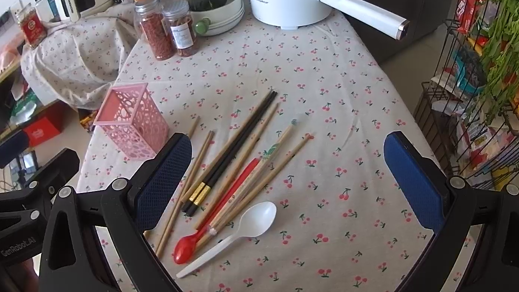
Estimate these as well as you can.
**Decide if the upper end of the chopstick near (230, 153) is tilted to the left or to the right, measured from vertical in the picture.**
To the right.

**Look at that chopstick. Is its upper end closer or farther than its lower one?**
Farther.

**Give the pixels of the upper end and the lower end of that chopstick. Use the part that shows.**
(274, 91) and (187, 215)

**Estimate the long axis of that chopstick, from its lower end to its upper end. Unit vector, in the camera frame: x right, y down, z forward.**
[0.49, -0.78, 0.40]

